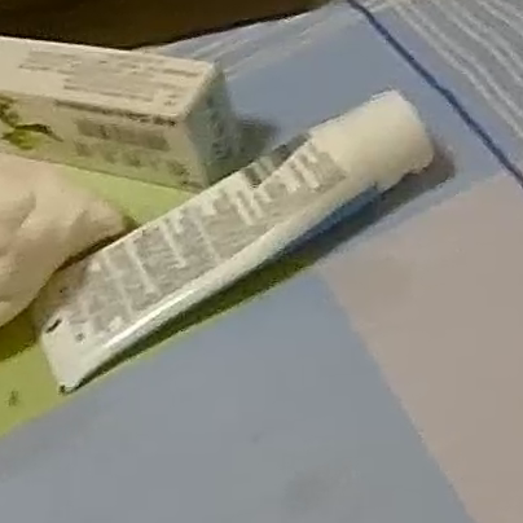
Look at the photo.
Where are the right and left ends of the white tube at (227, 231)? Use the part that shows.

(420, 118) and (36, 347)

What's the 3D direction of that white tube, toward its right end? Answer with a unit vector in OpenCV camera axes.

(0.86, -0.51, -0.08)

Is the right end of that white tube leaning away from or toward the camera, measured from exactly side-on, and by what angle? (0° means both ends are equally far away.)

toward the camera by 6 degrees

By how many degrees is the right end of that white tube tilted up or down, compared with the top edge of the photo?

up by 31 degrees

